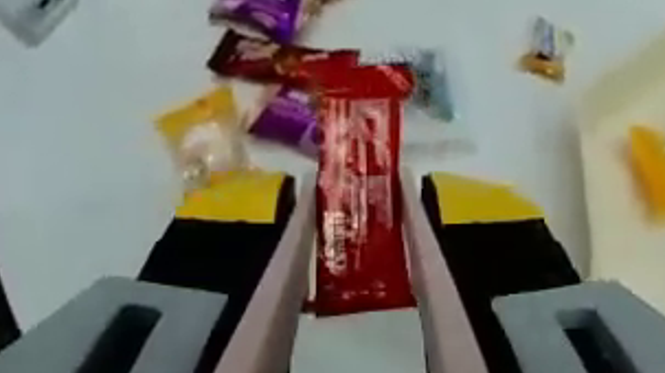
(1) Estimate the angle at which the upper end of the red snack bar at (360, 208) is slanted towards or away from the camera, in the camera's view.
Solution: away by 7°
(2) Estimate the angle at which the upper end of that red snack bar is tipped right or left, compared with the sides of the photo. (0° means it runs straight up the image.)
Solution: right by 1°
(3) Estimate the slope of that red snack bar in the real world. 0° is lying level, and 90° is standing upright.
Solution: 12°
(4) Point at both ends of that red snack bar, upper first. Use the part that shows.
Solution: (361, 98) and (359, 316)
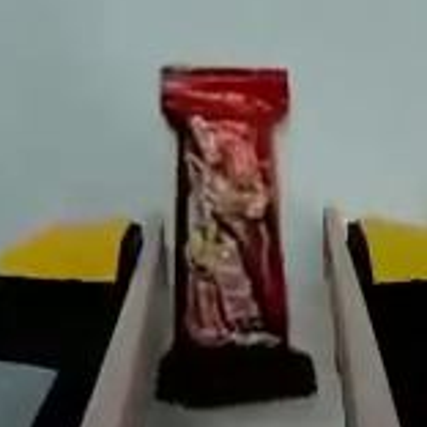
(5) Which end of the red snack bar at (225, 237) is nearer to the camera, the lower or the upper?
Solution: lower
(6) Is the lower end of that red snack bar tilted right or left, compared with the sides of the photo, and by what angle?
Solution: right by 3°
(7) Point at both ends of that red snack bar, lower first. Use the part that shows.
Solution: (235, 404) and (217, 67)
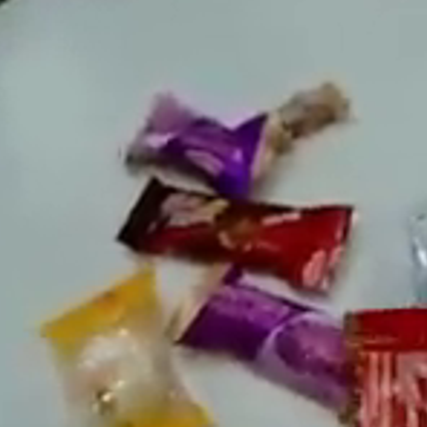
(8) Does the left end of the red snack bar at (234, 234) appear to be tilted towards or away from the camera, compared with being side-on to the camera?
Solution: away
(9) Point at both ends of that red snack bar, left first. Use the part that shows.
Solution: (123, 209) and (346, 257)
